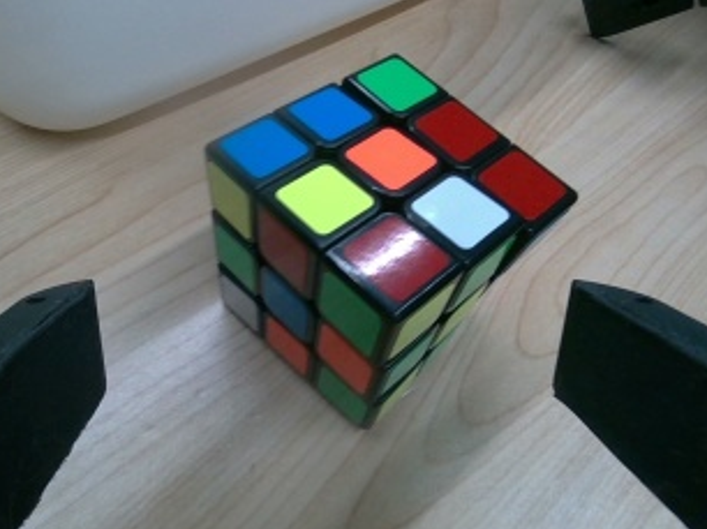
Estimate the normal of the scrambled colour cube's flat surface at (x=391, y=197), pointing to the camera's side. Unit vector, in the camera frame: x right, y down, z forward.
x=0.17, y=-0.55, z=-0.82
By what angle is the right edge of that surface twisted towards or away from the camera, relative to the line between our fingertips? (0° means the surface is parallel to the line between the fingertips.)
3° away from the camera.
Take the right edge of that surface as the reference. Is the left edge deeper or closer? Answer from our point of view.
Closer.
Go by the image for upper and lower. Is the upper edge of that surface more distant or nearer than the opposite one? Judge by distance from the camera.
More distant.
